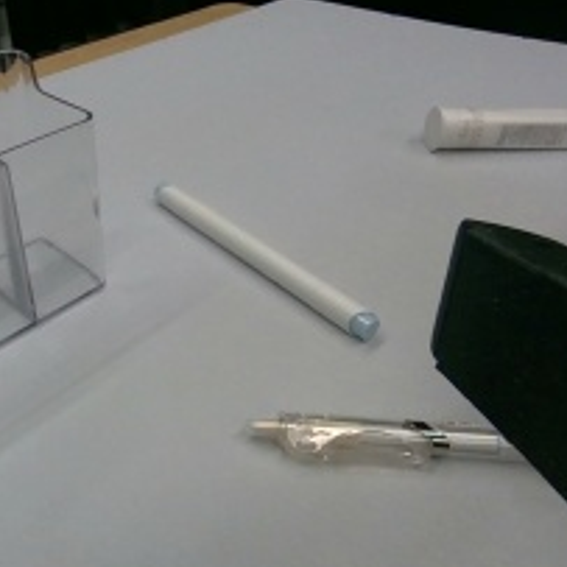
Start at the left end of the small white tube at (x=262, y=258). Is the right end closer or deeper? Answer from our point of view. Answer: Closer.
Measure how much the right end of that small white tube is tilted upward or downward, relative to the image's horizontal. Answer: Down by 33°.
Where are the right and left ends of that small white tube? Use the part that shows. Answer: (x=374, y=332) and (x=157, y=189)
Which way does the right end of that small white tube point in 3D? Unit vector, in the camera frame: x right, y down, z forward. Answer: [0.70, 0.49, -0.51]
